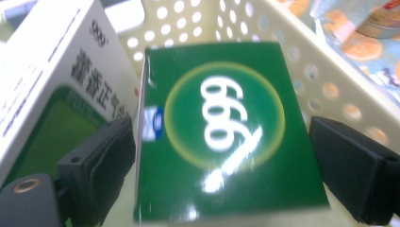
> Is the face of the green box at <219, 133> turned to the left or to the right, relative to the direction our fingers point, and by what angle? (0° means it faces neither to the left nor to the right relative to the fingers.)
Right by 2 deg.
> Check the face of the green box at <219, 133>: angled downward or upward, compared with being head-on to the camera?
Up.
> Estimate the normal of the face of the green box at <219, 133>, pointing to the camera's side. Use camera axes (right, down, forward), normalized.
(0.02, -0.37, -0.93)
